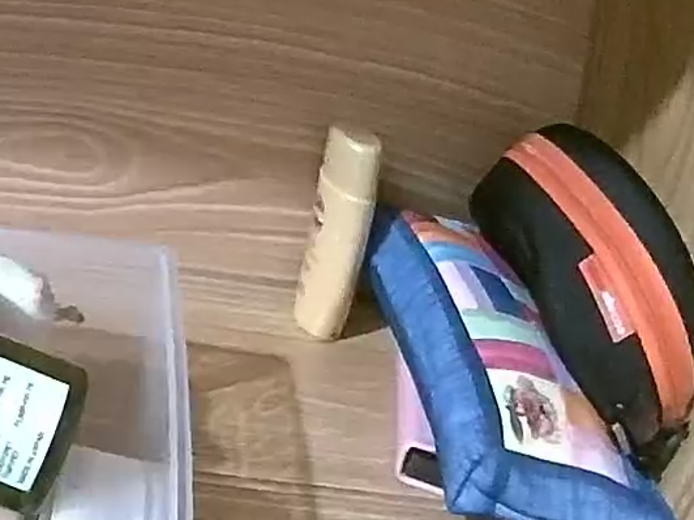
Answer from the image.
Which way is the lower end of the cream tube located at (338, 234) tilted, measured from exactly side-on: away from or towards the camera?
away from the camera

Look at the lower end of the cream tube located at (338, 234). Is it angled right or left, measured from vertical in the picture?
left

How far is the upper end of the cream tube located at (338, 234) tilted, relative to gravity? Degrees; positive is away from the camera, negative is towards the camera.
0

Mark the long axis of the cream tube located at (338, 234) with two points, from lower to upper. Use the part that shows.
(313, 339) and (357, 128)

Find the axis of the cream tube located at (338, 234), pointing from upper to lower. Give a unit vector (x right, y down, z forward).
(-0.25, 0.88, 0.41)

